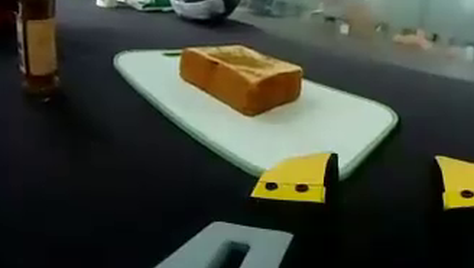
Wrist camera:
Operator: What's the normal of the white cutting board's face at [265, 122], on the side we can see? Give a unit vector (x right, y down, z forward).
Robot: (0.08, -0.88, -0.46)
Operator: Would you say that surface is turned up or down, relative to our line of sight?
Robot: up
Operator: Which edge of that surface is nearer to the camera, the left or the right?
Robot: left
